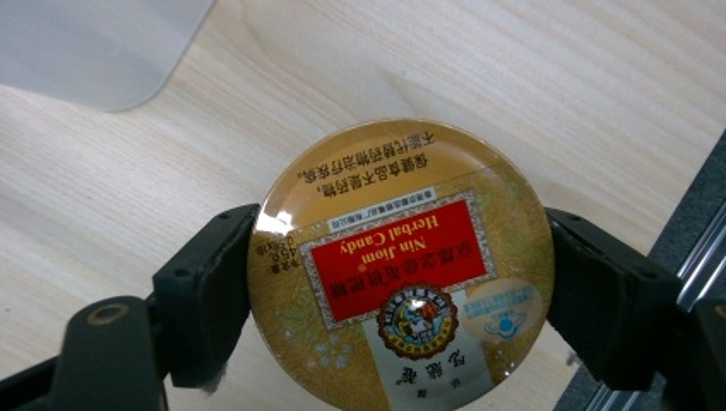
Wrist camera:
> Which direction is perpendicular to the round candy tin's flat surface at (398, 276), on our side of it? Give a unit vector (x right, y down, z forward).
(0.02, 0.08, -1.00)
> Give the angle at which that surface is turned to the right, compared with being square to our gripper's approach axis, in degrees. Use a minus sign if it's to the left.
1
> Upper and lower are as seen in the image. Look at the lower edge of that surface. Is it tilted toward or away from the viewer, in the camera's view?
away from the viewer
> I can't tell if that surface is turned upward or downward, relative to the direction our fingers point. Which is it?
upward
